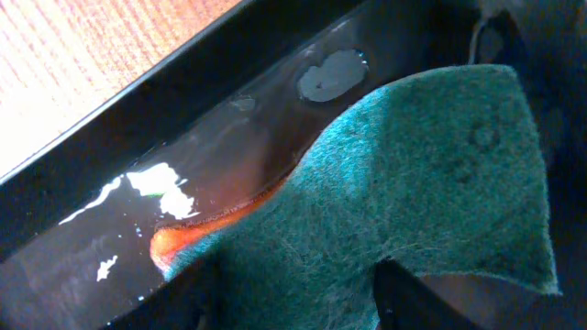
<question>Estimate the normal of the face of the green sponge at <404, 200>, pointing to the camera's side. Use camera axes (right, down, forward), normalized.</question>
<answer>(0.03, 0.05, -1.00)</answer>
